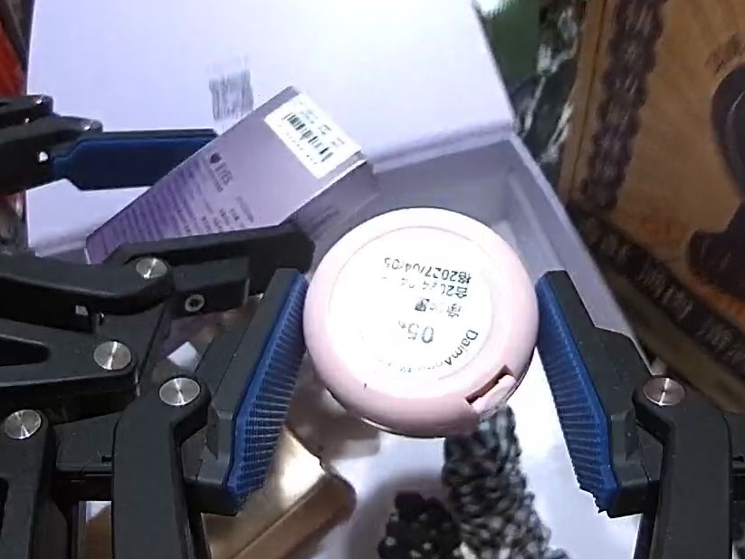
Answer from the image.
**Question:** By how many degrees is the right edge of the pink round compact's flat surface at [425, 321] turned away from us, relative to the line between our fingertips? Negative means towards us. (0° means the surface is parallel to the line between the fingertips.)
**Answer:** -4

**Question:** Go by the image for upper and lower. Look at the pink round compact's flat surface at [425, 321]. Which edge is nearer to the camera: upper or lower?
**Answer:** the lower edge

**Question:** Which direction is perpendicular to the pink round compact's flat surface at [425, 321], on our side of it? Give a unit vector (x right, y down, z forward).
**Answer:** [-0.14, -0.36, -0.92]

